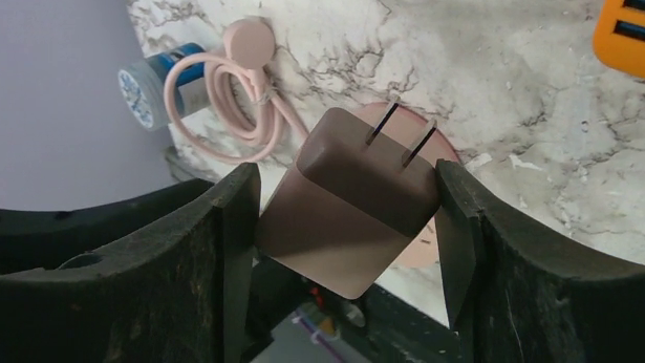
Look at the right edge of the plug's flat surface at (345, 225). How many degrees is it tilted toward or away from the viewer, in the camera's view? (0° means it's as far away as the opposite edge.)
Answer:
8 degrees toward
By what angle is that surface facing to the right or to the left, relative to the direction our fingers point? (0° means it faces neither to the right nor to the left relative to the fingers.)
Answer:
5 degrees left
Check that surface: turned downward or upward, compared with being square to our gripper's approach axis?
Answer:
up
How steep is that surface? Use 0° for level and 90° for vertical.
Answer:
39 degrees
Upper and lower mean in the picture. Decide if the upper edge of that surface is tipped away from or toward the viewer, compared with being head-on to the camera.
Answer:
toward
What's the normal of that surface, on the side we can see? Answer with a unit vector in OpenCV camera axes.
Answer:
(-0.16, 0.49, -0.86)
